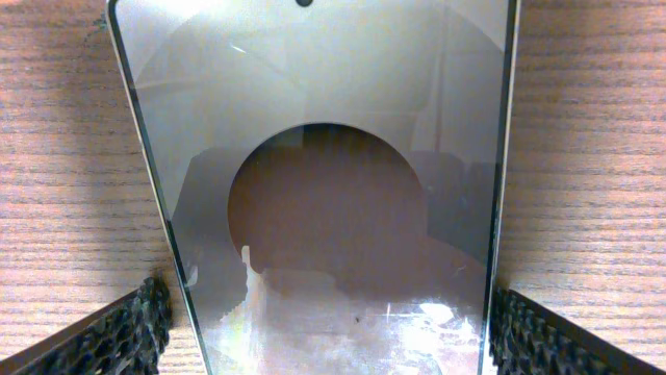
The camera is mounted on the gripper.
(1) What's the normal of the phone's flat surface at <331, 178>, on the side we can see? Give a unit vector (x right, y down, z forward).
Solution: x=-0.02, y=0.34, z=-0.94
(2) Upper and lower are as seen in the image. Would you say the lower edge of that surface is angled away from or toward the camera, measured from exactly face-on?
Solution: Away
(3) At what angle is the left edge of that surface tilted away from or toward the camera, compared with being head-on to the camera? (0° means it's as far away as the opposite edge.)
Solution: 1° away
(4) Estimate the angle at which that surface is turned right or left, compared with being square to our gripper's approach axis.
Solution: 0°
